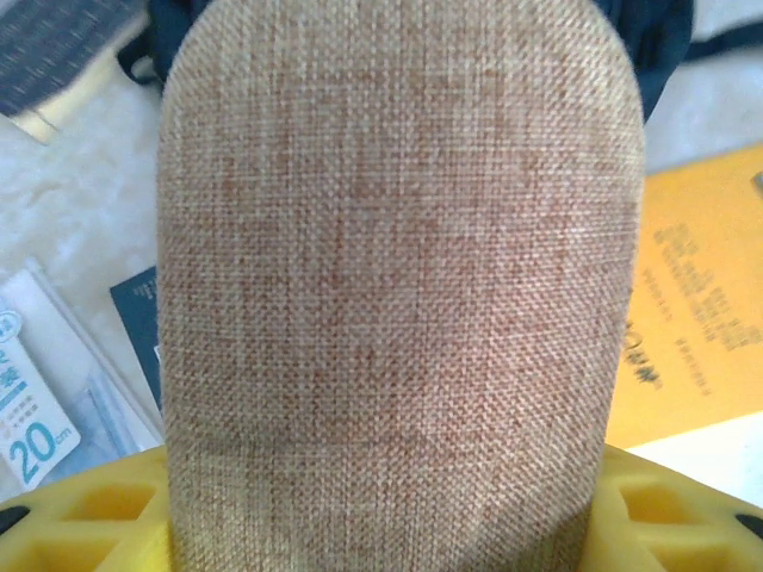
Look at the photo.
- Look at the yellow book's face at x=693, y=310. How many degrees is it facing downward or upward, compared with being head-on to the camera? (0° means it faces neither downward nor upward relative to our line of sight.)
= upward by 18 deg
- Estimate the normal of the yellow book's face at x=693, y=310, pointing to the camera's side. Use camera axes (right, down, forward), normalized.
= [-0.11, -0.32, -0.94]
